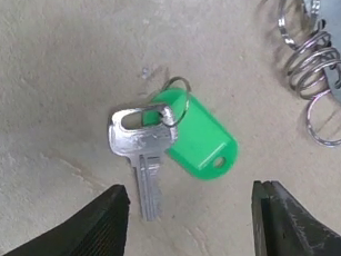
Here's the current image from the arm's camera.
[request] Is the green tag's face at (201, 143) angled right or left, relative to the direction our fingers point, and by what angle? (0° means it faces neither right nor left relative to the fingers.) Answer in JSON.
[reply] {"direction": "right", "degrees": 28}
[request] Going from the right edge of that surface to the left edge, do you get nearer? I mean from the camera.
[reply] yes
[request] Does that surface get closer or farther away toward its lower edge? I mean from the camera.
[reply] farther away
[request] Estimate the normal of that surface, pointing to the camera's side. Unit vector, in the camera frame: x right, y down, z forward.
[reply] x=0.35, y=0.42, z=-0.84
